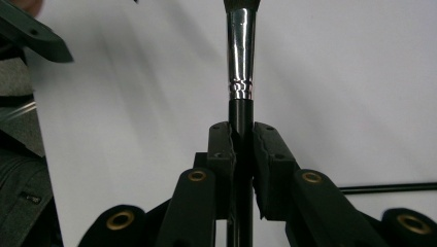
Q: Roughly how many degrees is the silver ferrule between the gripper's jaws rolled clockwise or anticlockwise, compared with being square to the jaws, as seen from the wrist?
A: 0 degrees
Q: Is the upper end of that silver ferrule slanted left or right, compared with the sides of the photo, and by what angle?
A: 0 degrees
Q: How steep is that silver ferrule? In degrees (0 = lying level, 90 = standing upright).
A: 28 degrees
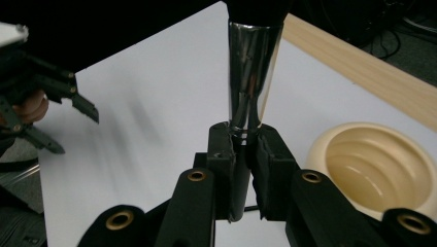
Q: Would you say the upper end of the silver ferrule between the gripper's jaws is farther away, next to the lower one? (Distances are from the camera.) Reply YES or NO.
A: NO
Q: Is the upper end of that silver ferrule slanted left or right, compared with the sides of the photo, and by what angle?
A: right by 7 degrees
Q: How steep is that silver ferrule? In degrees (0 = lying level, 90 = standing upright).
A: 71 degrees
